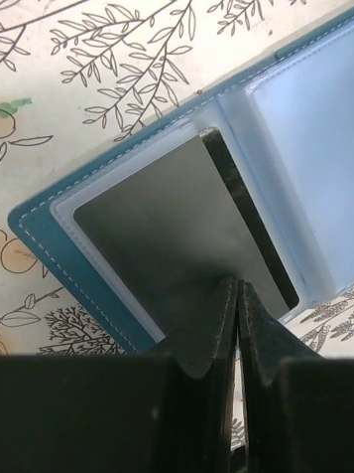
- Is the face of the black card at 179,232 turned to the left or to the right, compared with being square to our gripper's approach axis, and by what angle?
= to the right by 25 deg
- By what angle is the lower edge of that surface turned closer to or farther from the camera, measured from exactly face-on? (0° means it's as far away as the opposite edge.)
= farther from the camera by 19 deg
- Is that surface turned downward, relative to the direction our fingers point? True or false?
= false
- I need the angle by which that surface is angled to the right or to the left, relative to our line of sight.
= to the right by 14 deg
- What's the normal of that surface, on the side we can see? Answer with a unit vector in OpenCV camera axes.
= x=0.23, y=0.32, z=-0.92
